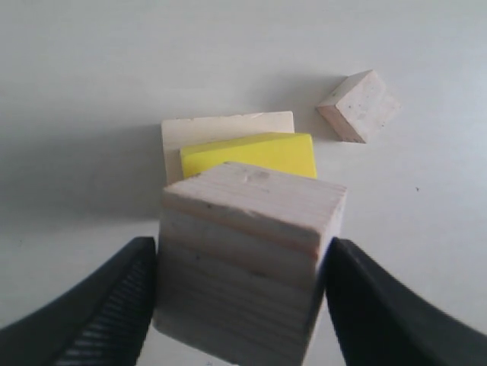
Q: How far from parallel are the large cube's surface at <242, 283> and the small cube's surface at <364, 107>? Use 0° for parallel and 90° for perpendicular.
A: 29 degrees
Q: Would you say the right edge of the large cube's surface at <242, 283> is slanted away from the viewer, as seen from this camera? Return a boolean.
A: False
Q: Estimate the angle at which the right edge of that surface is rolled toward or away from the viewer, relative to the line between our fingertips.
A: 20 degrees toward
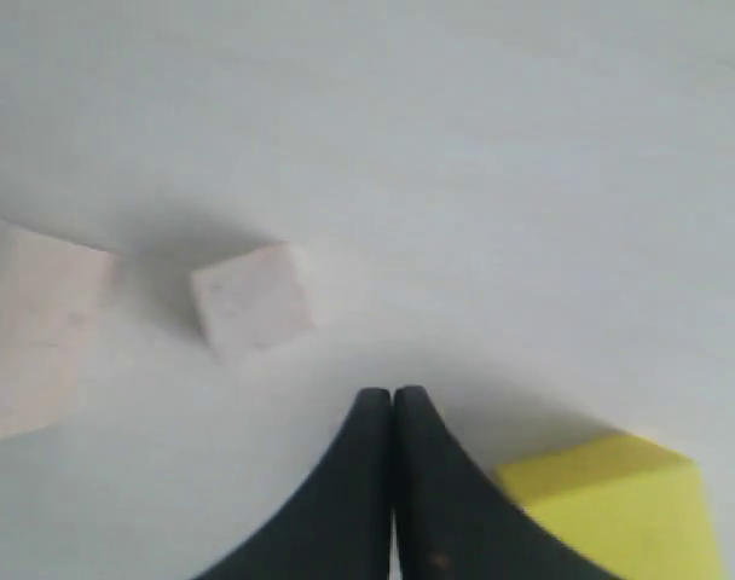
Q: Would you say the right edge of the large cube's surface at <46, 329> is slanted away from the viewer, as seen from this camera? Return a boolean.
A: True
